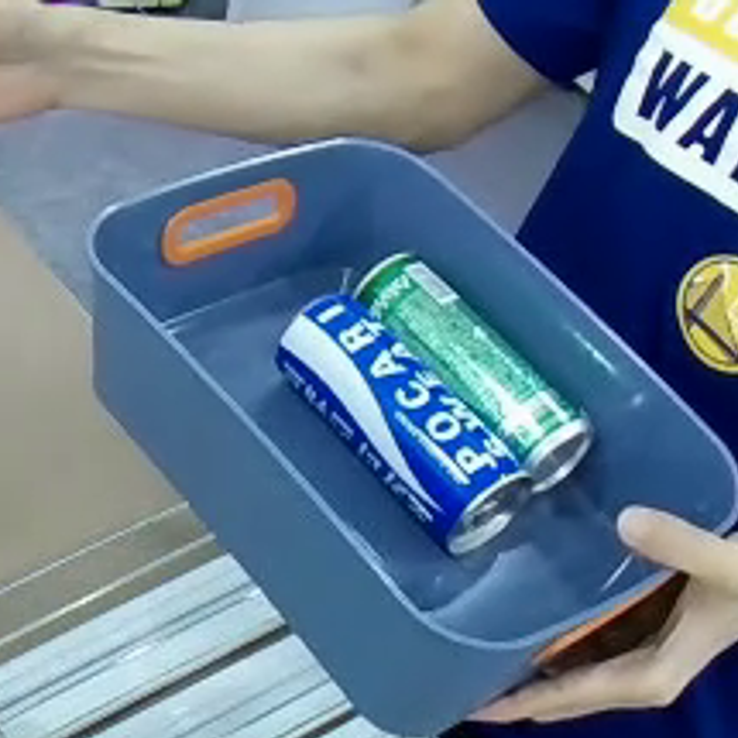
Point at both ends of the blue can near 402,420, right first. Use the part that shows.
508,522 and 293,321
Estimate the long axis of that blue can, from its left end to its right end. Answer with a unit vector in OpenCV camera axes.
x=0.67, y=0.62, z=-0.42
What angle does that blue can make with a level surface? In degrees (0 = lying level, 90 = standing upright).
0 degrees
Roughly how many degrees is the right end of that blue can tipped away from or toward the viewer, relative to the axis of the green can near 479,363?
2 degrees toward
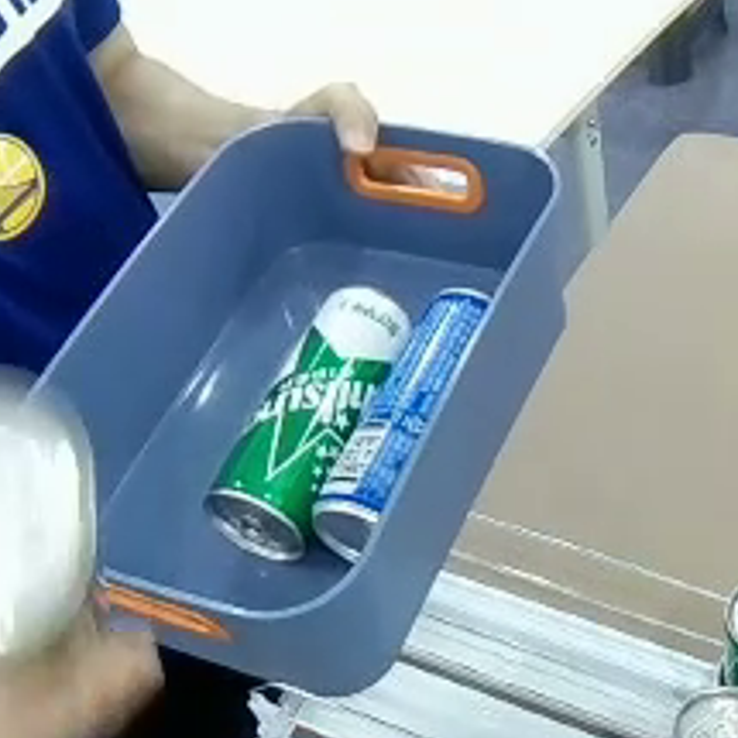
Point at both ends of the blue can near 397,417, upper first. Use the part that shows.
470,287 and 327,548
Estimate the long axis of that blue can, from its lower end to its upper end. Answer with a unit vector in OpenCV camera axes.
x=0.41, y=-0.71, z=0.57
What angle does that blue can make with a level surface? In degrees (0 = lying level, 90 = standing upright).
0 degrees
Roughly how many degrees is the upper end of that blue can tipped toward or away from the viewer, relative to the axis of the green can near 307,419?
5 degrees away
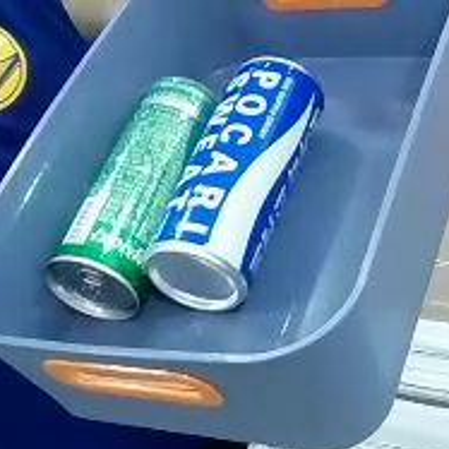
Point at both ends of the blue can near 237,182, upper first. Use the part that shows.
287,59 and 189,306
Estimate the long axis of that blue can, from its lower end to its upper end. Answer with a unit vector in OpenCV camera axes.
x=0.30, y=-0.83, z=0.47
